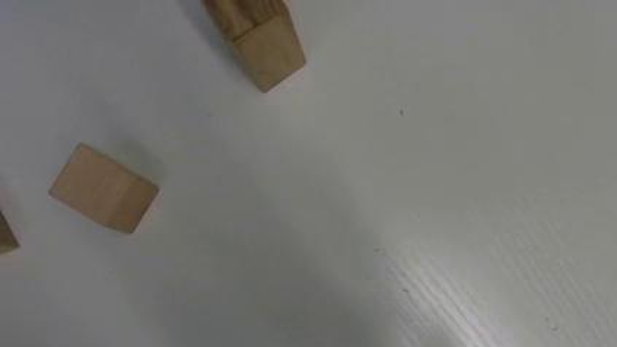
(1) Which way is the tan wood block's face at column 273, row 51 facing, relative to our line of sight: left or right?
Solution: Right
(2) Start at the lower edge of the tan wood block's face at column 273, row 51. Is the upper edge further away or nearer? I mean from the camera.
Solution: Nearer
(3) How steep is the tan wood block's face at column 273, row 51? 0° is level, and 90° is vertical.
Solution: 90 degrees
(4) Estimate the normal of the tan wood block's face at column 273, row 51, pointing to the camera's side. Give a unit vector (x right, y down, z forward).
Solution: (0.58, 0.78, -0.25)
